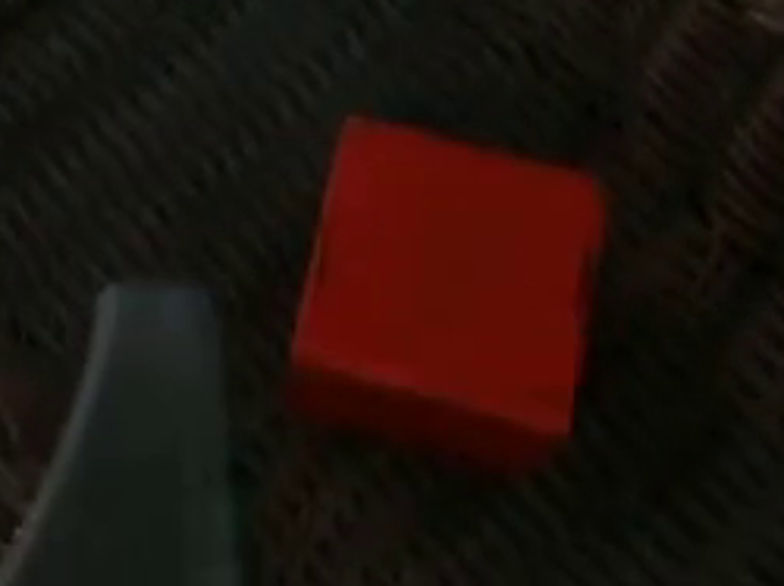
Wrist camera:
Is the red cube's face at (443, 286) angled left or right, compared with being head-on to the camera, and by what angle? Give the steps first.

Normal (right, down, forward): x=0.08, y=-0.25, z=-0.97
Result: right by 6°

